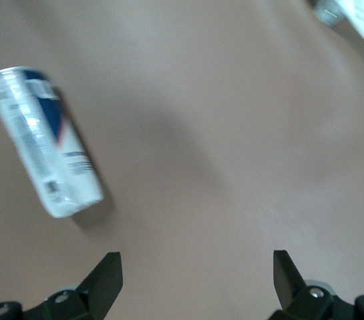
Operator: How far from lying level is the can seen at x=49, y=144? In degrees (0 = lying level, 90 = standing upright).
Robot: 1°.
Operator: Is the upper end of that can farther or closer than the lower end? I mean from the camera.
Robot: Farther.
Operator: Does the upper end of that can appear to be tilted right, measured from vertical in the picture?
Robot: No.
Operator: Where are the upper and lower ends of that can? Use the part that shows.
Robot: x=15, y=66 and x=78, y=211
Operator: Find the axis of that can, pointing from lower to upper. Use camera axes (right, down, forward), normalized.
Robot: [-0.42, -0.90, 0.10]
